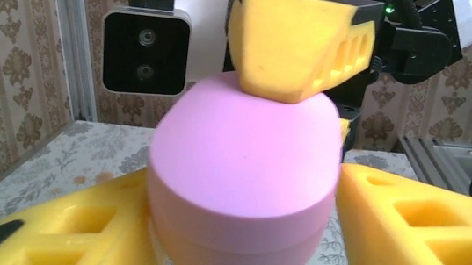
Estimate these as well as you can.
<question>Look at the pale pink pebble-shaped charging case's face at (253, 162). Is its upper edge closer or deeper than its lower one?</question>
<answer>Deeper.</answer>
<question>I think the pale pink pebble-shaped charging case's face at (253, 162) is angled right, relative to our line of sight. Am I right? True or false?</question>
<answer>True.</answer>
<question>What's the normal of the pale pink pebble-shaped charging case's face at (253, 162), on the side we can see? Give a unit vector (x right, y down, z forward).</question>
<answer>(0.12, -0.74, -0.66)</answer>
